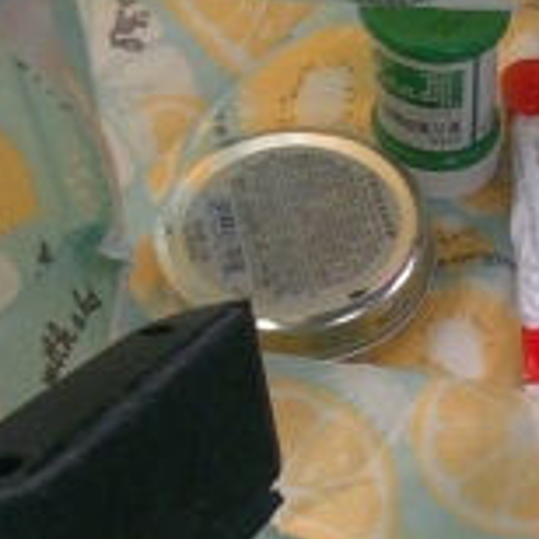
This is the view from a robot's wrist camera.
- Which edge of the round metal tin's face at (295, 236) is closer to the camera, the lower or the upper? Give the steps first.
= Normal (right, down, forward): x=-0.28, y=-0.59, z=-0.76
Result: the lower edge
